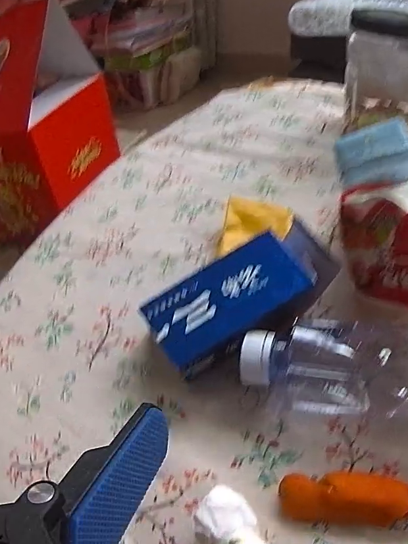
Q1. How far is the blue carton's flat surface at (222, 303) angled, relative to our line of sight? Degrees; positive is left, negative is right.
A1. 25

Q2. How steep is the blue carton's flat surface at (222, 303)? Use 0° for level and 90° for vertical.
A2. 18 degrees

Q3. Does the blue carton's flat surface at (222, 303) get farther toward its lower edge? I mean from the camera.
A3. nope

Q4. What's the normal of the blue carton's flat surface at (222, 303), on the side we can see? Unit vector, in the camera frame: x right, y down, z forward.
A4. x=-0.41, y=-0.49, z=-0.77

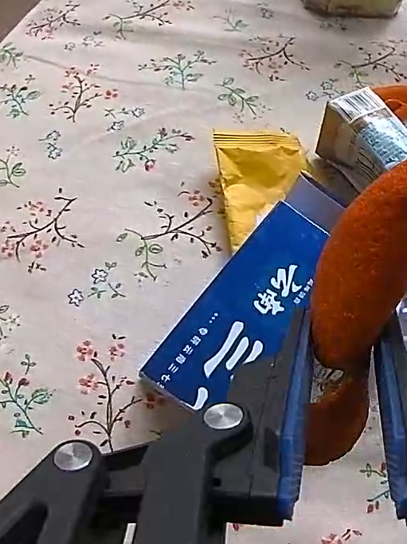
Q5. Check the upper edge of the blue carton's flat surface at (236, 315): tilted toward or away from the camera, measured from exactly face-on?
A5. away

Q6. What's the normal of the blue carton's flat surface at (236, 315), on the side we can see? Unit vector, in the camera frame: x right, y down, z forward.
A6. x=-0.10, y=-0.34, z=-0.94

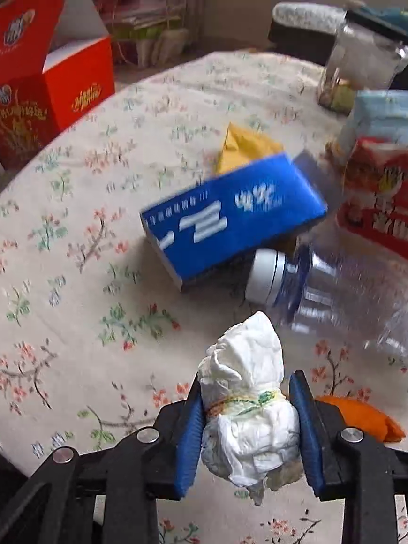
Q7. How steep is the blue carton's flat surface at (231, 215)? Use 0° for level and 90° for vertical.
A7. 14 degrees

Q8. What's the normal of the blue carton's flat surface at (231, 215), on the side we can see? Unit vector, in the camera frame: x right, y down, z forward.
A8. x=-0.07, y=-0.26, z=-0.96

